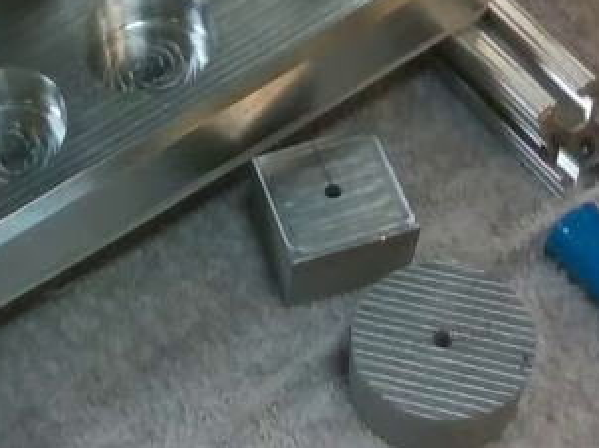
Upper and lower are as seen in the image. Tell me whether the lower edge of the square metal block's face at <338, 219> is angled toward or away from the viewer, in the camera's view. Toward.
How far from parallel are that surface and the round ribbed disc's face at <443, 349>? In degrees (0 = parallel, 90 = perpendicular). 1°.
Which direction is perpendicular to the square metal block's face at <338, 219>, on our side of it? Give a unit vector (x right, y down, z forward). x=0.01, y=-0.50, z=-0.87
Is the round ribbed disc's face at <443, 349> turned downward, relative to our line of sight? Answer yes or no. No.
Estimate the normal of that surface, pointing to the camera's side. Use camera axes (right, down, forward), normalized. x=0.01, y=-0.51, z=-0.86
